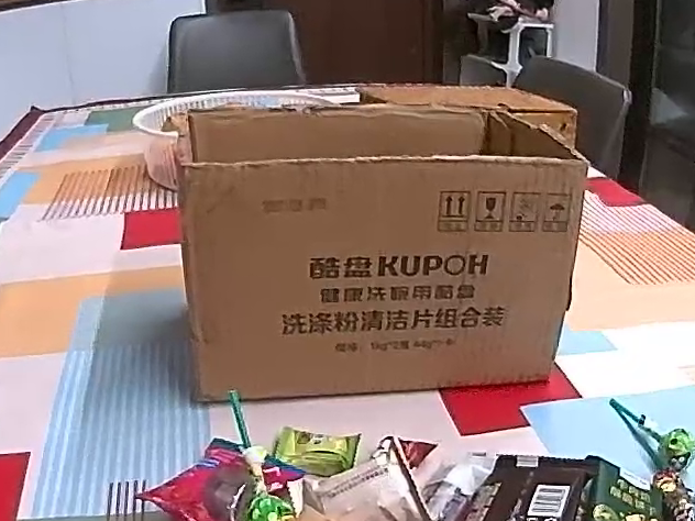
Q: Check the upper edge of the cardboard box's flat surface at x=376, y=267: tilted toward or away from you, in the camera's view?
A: toward
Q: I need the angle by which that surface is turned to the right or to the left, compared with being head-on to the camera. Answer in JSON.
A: {"direction": "right", "degrees": 13}
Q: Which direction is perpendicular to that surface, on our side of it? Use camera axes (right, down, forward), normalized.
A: x=0.17, y=0.43, z=-0.89
